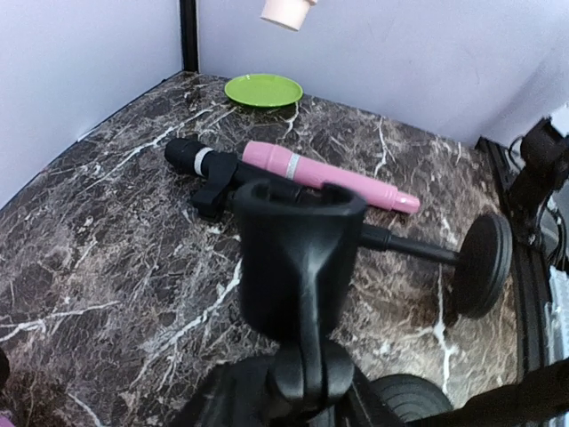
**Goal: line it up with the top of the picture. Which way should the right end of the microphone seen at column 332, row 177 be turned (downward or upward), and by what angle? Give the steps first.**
Ends: right column 419, row 207; left column 244, row 150
Result: turn it up by 18 degrees

